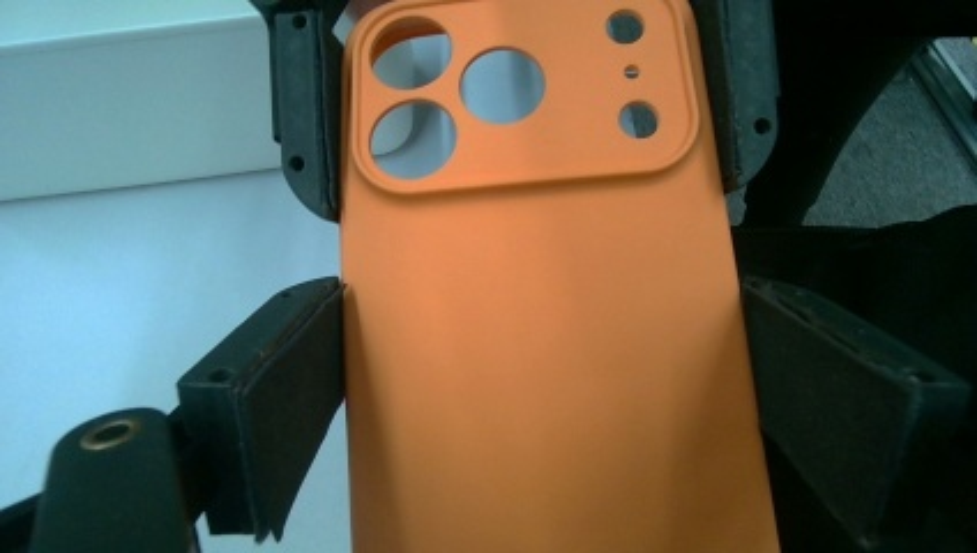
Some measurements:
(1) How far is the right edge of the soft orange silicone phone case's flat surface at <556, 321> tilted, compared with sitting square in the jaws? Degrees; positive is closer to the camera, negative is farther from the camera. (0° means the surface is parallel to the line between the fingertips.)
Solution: 4
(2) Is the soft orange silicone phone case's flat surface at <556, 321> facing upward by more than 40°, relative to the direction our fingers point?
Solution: nope
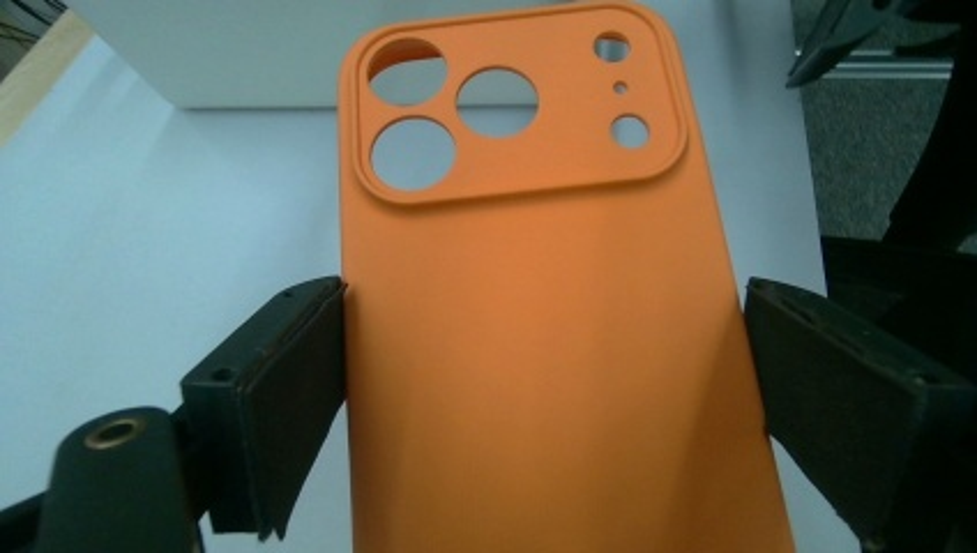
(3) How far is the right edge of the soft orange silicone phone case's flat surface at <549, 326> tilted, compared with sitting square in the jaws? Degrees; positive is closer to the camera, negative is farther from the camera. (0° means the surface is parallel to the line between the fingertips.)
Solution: 1
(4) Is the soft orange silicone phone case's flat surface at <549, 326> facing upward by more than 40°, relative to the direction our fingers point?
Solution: nope
